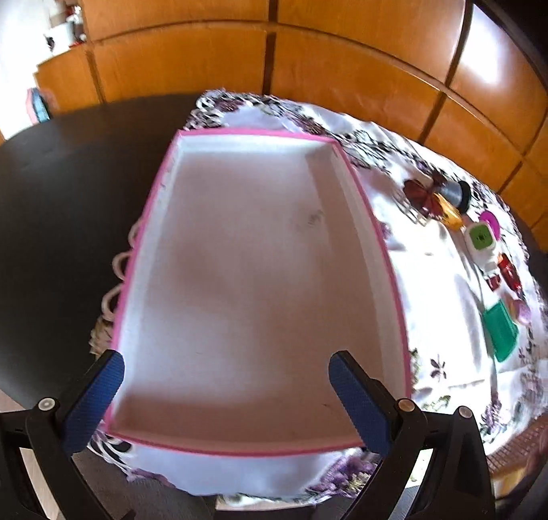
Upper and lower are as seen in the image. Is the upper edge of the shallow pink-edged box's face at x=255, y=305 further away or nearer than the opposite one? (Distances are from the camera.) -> Further away.
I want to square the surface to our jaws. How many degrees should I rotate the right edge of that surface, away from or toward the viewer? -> Turn it 2 deg away from the viewer.
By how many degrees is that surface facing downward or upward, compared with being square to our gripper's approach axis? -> 43 deg upward.
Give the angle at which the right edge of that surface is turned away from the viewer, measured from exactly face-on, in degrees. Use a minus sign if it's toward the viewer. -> 5
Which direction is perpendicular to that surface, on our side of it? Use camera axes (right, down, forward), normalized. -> [0.15, -0.53, -0.84]
